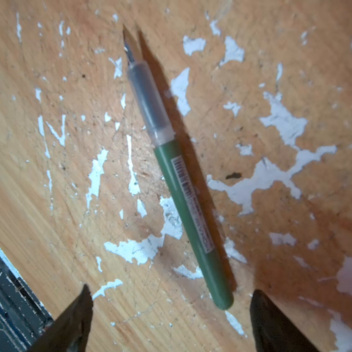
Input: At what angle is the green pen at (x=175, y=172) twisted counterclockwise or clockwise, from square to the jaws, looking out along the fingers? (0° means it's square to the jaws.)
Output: 23° counterclockwise
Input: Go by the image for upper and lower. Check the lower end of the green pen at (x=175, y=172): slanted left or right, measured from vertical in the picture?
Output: Right
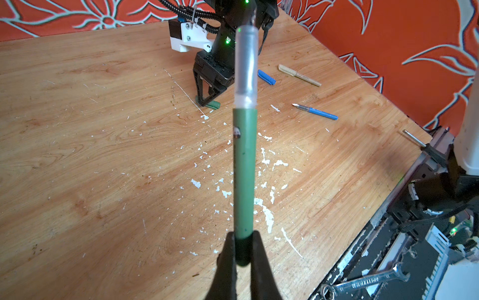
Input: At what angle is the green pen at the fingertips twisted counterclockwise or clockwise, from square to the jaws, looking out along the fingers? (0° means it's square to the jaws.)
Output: 1° clockwise
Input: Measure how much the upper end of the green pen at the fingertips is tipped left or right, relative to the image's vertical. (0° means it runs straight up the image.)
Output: 1° right
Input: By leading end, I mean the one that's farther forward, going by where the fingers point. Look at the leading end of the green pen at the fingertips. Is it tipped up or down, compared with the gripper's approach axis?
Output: Up
